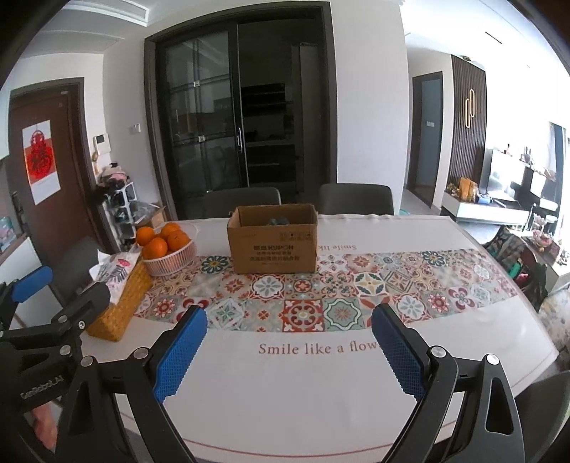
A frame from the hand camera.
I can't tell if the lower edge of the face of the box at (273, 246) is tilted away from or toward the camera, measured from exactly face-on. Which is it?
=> away
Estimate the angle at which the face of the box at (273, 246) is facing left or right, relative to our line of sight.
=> 6° left
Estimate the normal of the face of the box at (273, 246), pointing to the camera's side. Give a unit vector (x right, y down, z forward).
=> x=-0.04, y=0.47, z=-0.88
